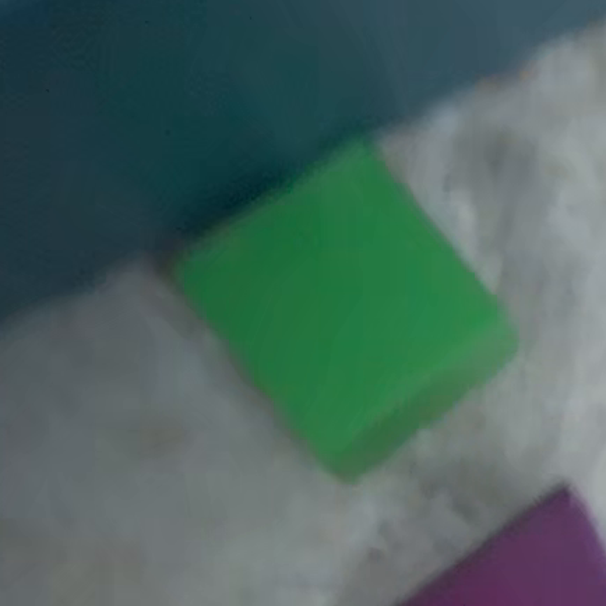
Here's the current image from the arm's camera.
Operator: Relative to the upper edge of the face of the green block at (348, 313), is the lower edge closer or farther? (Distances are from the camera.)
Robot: Closer
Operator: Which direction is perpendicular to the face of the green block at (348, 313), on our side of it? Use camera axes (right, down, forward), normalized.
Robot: [-0.28, -0.25, -0.93]
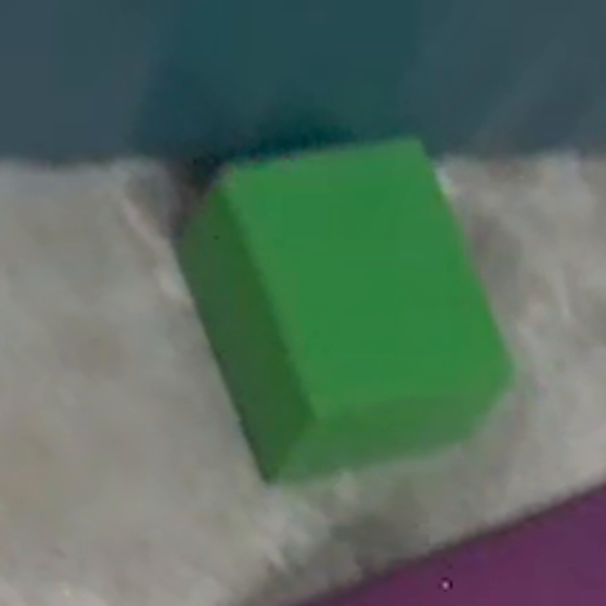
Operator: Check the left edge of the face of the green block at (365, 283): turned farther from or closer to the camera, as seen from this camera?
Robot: Closer
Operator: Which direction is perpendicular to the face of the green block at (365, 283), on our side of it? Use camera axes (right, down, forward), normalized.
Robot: [0.37, -0.52, -0.77]
